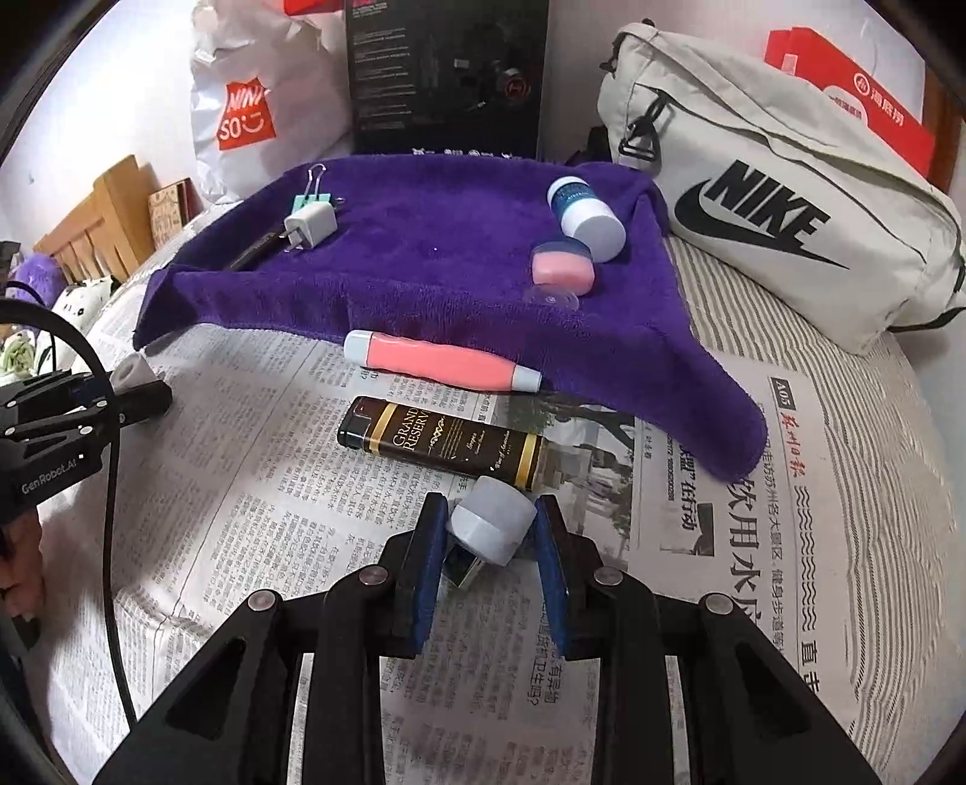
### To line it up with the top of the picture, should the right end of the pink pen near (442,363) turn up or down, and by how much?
Turn it 12° up.

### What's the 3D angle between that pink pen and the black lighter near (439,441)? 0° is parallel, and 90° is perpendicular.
1°.

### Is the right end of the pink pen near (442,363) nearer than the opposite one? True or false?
True.

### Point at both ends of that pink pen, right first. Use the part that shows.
(542,385) and (343,344)

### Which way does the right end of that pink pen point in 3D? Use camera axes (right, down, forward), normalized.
x=0.97, y=0.21, z=-0.13

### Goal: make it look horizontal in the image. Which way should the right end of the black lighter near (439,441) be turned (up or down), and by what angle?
Turn it 14° up.

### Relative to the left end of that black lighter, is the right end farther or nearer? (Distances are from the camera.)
Nearer.

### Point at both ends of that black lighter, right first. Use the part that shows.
(538,465) and (340,416)

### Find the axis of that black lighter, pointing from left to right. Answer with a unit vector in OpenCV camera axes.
x=0.97, y=0.21, z=-0.14

